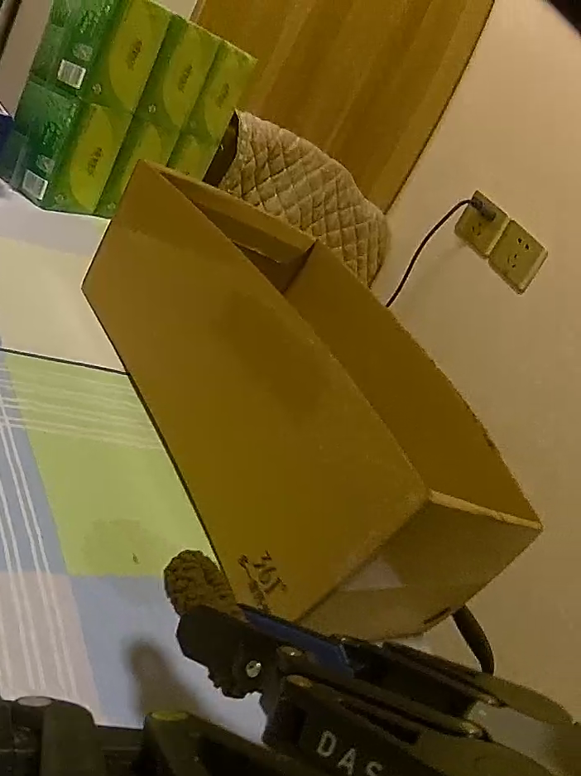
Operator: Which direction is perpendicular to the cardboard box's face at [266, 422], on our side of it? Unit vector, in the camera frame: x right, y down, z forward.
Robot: [-0.66, -0.15, -0.74]
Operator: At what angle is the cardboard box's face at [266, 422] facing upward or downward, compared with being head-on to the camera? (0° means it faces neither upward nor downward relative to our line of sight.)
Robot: 9 deg up
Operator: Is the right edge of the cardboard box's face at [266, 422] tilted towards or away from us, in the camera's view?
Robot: towards
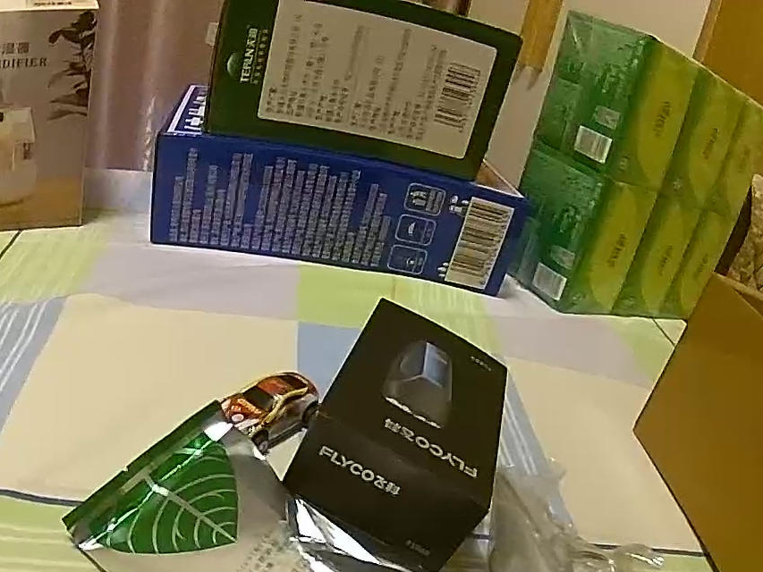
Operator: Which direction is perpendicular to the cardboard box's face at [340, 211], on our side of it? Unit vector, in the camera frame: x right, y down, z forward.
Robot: [0.17, 0.44, -0.88]
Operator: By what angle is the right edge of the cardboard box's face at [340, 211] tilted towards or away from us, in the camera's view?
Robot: 7 deg away
